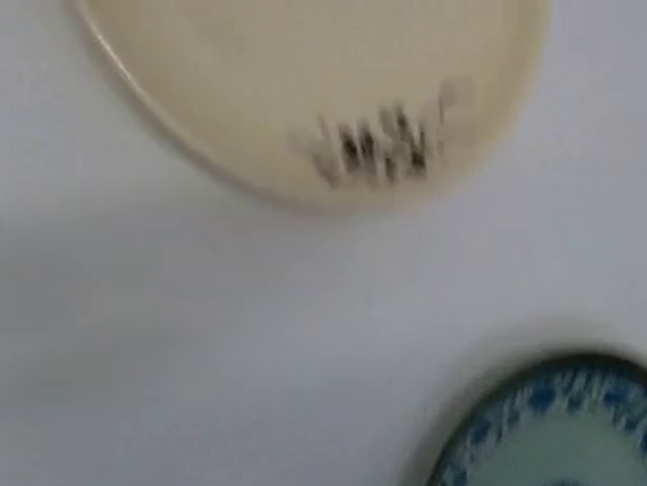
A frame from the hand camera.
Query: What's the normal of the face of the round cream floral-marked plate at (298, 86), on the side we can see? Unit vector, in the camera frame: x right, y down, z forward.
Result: (0.41, -0.14, -0.90)
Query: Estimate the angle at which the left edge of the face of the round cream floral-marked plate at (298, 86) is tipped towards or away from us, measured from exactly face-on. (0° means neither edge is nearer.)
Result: Towards us by 24 degrees
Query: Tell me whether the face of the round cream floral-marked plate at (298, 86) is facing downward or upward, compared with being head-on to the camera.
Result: Upward
